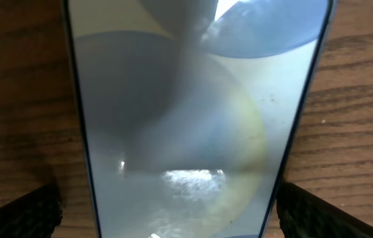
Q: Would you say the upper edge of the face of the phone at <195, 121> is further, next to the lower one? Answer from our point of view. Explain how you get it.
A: Normal (right, down, forward): [0.11, 0.41, -0.91]
Result: No
